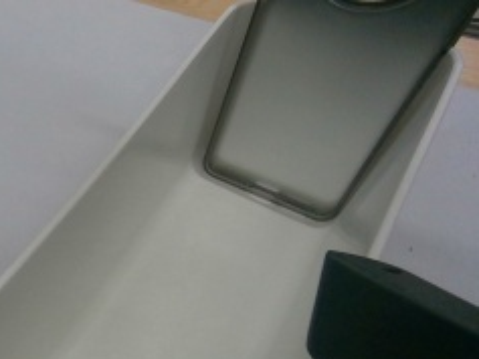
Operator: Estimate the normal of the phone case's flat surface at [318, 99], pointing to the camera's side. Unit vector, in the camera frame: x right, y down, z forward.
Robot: [-0.32, 0.45, -0.83]
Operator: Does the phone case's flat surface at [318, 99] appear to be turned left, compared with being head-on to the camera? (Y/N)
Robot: Y
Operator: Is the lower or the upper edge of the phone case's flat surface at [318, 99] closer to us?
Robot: Upper
